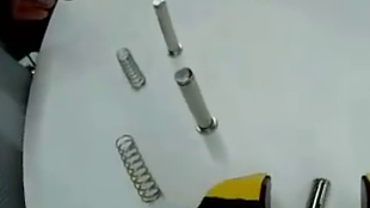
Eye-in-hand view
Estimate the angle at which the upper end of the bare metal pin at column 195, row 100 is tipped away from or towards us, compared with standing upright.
1° away

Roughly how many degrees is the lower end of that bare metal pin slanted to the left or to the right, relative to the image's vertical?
25° right

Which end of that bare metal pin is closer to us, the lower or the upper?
upper

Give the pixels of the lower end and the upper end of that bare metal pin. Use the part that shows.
column 210, row 132 and column 181, row 69

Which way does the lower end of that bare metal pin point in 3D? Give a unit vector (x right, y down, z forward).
(0.31, 0.59, 0.75)

